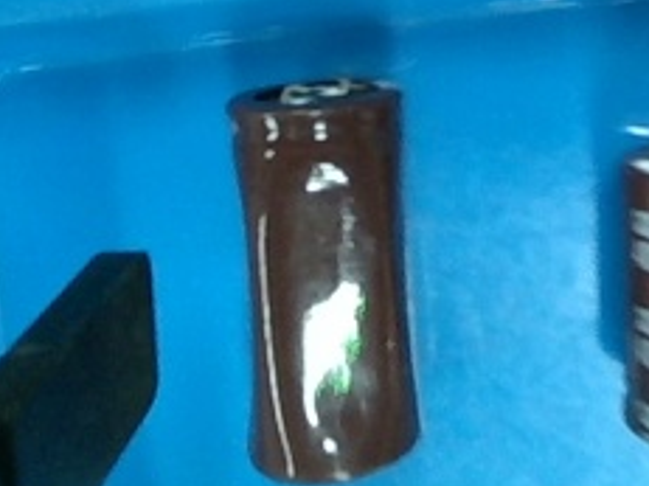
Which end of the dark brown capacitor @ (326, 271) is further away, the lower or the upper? The lower end
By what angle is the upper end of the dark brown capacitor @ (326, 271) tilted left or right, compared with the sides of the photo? 2 deg left
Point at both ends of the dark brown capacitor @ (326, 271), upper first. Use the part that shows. (318, 80) and (335, 481)
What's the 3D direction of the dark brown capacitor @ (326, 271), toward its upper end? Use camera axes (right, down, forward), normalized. (-0.07, -0.96, -0.25)
